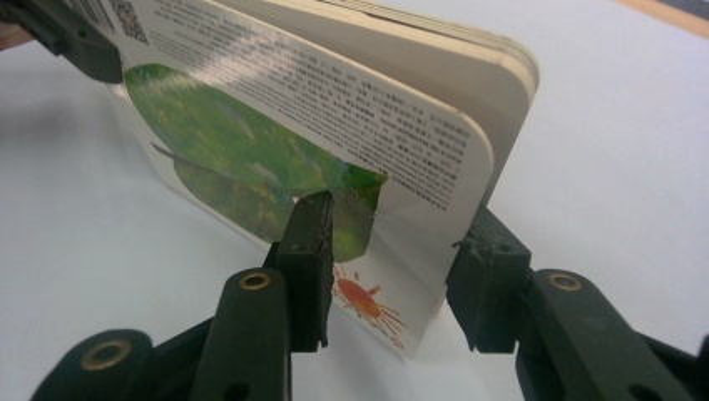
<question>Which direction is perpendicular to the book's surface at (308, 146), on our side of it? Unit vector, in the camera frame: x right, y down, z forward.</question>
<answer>x=-0.59, y=0.56, z=-0.59</answer>
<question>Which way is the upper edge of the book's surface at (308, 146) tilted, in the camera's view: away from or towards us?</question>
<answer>towards</answer>
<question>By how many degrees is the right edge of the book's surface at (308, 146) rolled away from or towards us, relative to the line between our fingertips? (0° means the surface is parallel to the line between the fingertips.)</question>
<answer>36° towards</answer>
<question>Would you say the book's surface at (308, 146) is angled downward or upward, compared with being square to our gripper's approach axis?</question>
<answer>down</answer>
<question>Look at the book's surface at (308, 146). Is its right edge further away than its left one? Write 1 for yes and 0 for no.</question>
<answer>0</answer>
